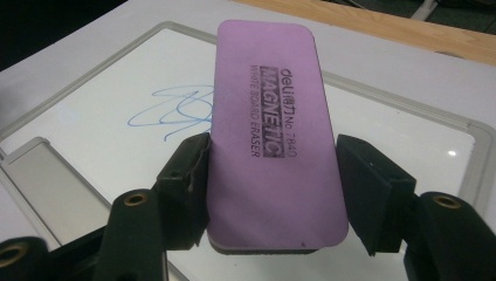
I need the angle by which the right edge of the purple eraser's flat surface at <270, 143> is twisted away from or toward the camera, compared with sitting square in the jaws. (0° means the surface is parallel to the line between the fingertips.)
away from the camera by 3 degrees
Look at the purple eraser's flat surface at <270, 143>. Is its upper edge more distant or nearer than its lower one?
more distant
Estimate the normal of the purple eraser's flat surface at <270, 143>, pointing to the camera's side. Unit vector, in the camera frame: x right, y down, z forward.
[0.06, -0.45, -0.89]
